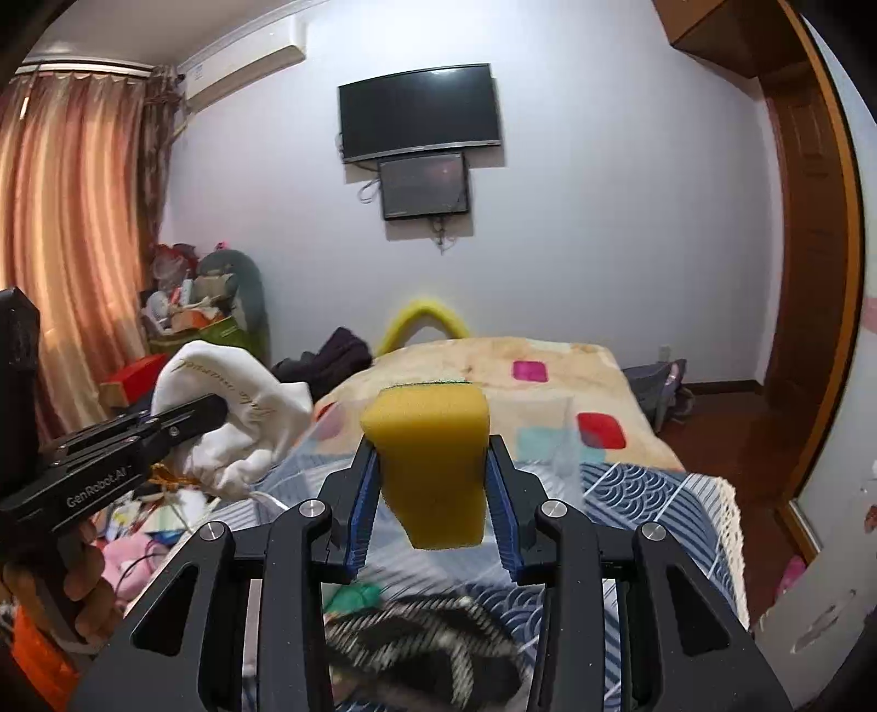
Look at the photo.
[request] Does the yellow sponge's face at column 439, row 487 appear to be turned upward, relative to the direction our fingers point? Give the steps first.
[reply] Normal (right, down, forward): [0.04, 0.44, -0.89]
Fingers: [-0.03, -0.23, 0.97]
Result: No.
